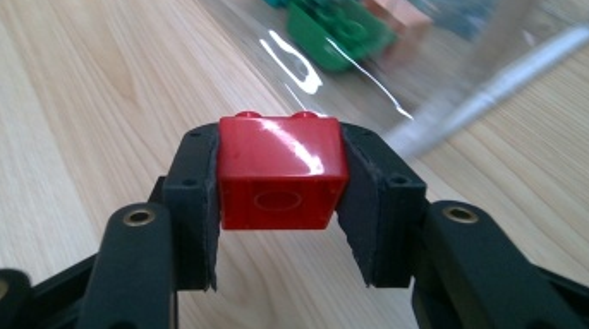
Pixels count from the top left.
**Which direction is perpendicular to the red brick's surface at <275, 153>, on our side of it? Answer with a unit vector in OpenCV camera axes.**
[0.14, -0.58, -0.81]

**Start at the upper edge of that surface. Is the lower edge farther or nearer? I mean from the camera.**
Nearer

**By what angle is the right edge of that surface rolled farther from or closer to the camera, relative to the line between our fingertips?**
Farther from the camera by 2 degrees

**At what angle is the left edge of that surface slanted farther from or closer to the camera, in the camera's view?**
Closer to the camera by 7 degrees

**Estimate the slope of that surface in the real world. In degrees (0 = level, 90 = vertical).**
5 degrees

